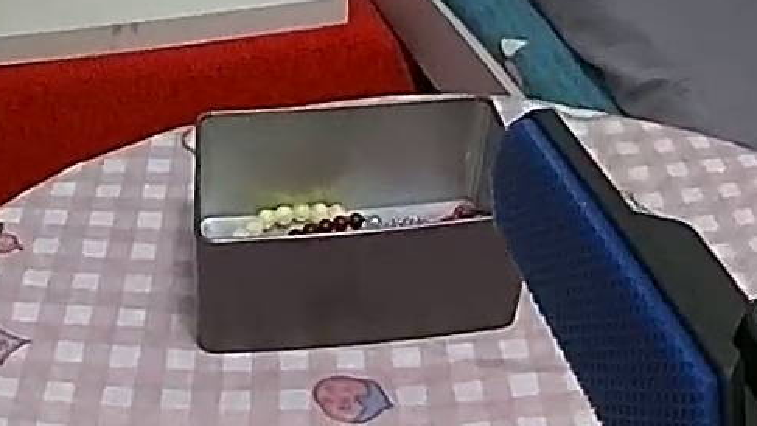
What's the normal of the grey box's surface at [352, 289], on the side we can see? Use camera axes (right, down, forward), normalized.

x=0.14, y=0.63, z=-0.76

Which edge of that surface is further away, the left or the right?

the right edge

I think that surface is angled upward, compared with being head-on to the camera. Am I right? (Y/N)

N

